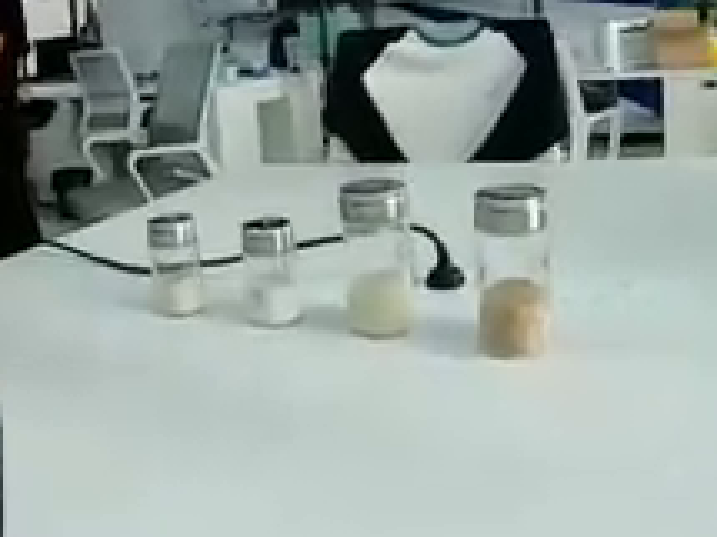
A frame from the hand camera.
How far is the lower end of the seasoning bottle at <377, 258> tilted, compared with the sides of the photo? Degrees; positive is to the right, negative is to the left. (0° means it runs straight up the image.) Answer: 2
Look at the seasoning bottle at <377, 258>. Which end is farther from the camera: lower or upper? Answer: The lower end.
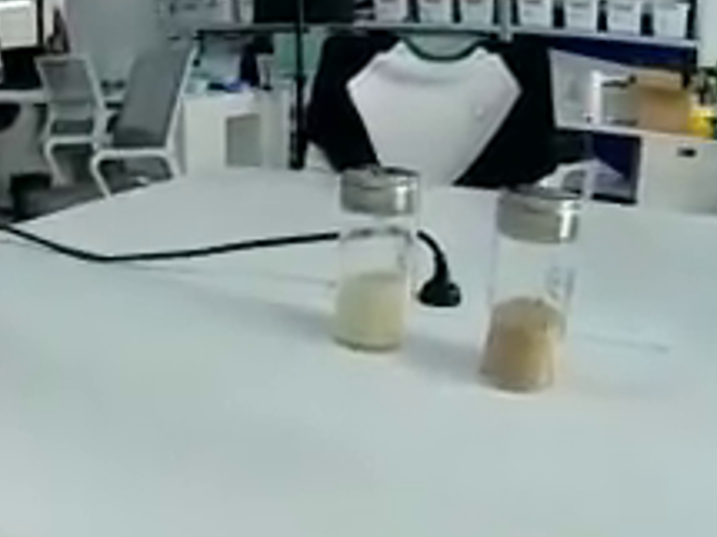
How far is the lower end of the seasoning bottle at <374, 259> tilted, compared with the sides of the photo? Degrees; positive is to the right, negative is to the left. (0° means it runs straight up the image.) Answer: -6
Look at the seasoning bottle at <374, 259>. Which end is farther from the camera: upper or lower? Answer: The lower end.
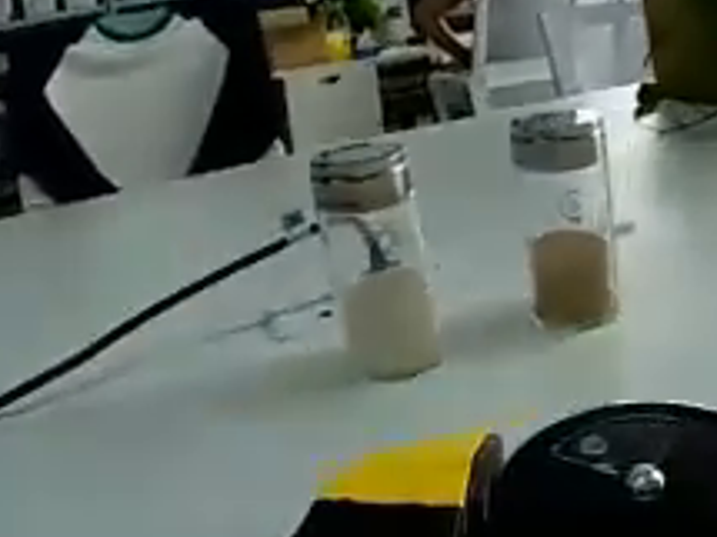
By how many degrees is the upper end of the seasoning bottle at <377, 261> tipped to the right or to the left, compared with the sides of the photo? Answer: To the left by 10 degrees.
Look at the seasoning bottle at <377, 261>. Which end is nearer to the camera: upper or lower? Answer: The upper end.
